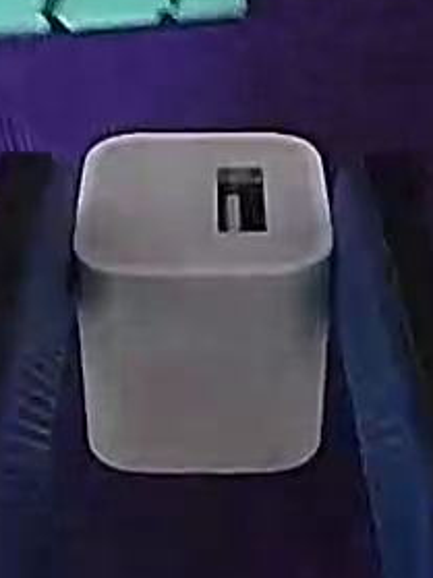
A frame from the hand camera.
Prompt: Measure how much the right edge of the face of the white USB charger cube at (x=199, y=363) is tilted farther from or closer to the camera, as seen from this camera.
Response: Closer by 1°

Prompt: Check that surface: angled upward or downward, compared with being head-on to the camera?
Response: Down

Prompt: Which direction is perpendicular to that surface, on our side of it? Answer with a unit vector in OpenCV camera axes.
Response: (0.00, 0.73, -0.69)

